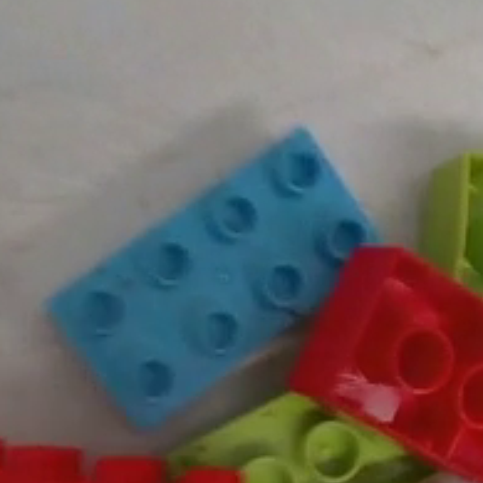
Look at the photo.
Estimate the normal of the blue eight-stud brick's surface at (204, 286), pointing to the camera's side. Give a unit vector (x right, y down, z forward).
[0.19, -0.18, -0.97]
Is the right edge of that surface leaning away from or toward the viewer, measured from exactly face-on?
away from the viewer
